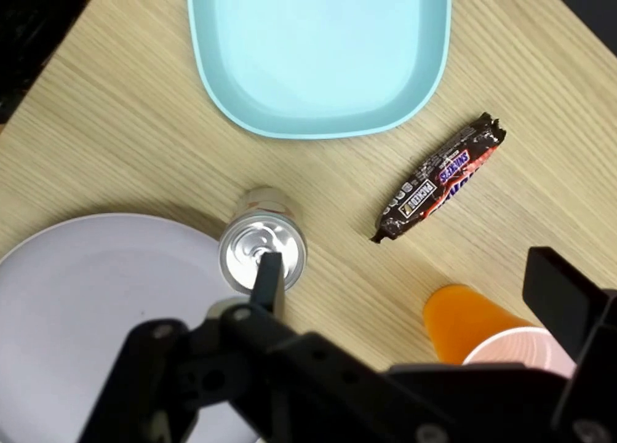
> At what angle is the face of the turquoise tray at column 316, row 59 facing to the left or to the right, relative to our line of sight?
right by 5 degrees
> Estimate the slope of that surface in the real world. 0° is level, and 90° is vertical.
1 degree
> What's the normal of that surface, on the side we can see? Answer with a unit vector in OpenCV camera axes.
x=0.07, y=0.22, z=-0.97
